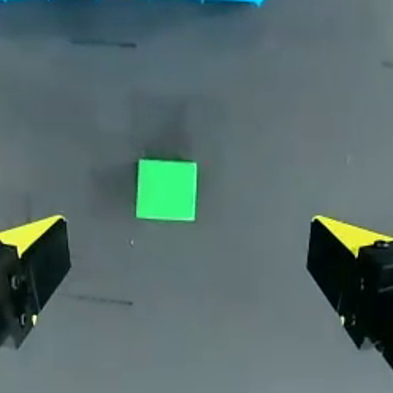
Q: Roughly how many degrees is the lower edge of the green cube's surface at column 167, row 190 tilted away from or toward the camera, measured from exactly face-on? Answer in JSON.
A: {"direction": "away", "degrees": 6}
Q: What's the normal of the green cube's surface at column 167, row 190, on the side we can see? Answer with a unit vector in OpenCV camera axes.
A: (0.10, 0.12, -0.99)
